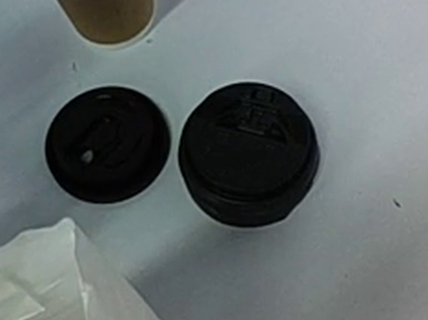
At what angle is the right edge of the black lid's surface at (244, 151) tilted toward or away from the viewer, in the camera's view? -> 0°
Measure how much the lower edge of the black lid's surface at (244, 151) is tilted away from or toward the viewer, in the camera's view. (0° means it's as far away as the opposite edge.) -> toward by 25°
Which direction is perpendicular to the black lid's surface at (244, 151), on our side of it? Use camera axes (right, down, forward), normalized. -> x=-0.04, y=-0.40, z=-0.91
